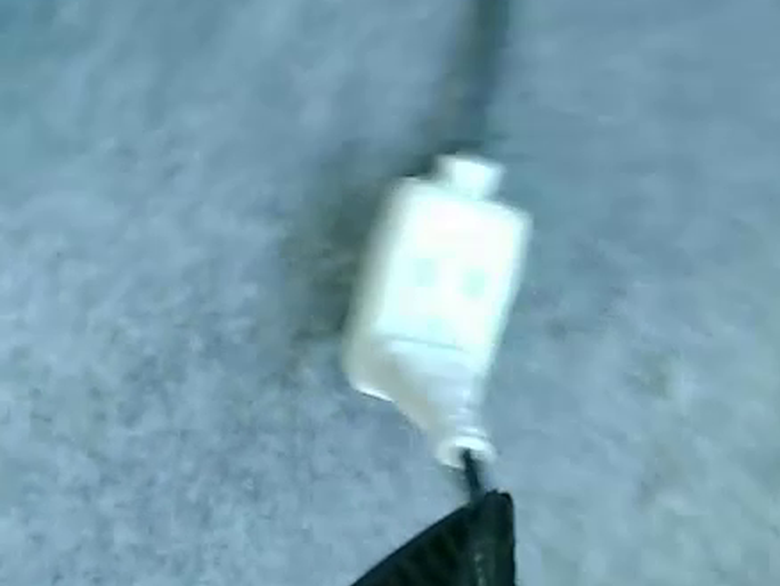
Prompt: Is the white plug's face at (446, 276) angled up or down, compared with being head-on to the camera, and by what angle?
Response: down by 8°

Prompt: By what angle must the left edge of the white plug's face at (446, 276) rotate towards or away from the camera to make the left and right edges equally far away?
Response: turn it away from the camera by 4°

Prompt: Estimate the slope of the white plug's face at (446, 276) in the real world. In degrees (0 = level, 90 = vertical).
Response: 4°

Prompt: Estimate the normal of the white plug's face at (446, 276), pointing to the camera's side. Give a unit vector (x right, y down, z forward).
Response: x=0.01, y=0.16, z=-0.99

